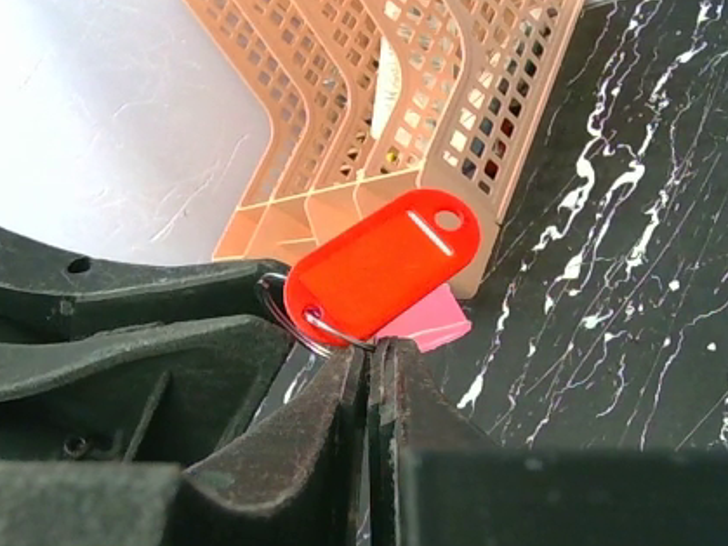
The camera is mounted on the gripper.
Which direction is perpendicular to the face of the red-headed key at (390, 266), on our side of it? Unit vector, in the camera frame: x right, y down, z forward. (0.16, -0.38, -0.91)
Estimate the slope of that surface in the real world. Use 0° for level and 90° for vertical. 59°
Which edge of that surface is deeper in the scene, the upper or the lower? Upper
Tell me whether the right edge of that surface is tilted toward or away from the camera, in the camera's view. Away
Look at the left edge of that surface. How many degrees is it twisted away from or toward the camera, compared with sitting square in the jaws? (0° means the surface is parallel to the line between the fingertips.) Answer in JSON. {"direction": "toward", "degrees": 11}
